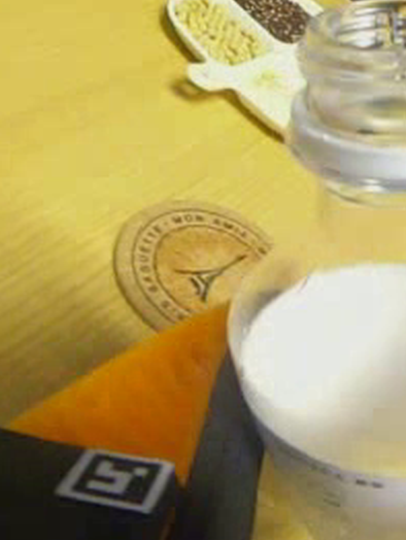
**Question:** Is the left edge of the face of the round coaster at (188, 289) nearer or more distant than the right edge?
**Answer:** nearer

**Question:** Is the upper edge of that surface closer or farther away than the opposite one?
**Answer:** farther away

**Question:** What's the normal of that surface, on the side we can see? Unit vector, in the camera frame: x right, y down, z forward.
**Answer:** [0.30, -0.51, -0.80]

